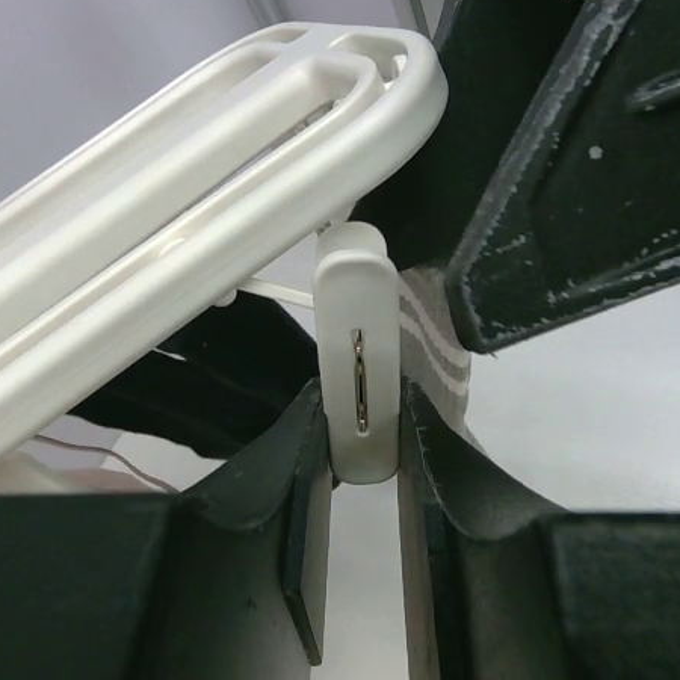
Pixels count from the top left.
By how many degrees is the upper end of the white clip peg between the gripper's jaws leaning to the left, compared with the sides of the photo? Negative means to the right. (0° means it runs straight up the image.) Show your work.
Ends: upper column 351, row 222; lower column 366, row 483
Result: 3
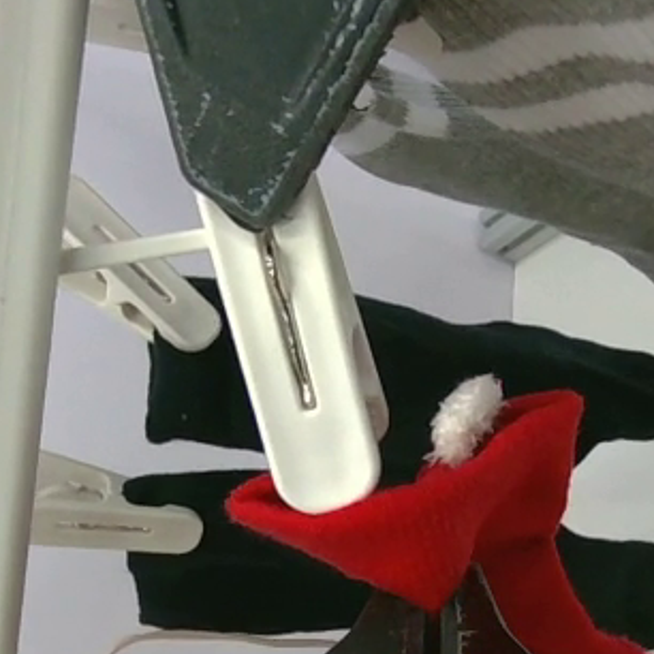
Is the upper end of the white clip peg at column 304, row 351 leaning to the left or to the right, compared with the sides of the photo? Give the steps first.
Ends: upper column 271, row 184; lower column 334, row 509
Result: Left
